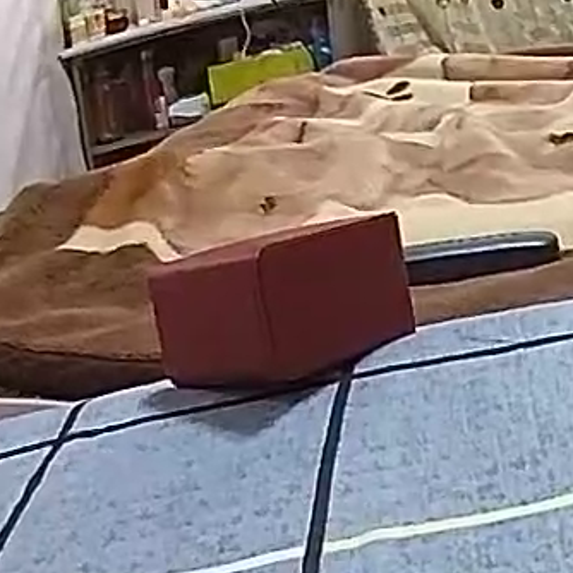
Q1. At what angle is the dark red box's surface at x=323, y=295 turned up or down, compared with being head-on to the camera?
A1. 4° up

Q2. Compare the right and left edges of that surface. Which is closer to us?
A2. left

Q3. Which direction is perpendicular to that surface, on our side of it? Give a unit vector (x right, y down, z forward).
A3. [0.64, -0.06, -0.77]

